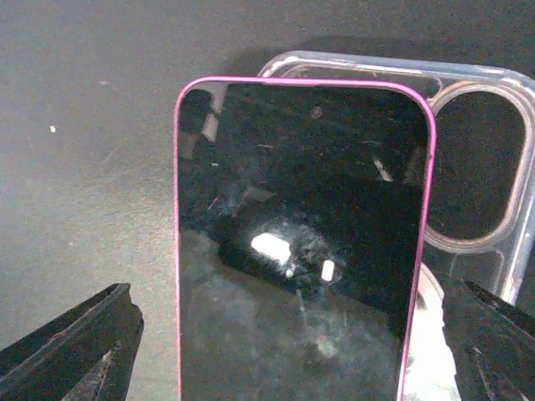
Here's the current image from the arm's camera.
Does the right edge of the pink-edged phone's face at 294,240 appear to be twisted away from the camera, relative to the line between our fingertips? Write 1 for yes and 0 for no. 0
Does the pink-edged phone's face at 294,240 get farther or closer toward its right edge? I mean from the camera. closer
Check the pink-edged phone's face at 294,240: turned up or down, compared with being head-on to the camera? down
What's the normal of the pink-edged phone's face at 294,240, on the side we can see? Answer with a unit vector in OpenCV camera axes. [-0.36, 0.22, -0.91]
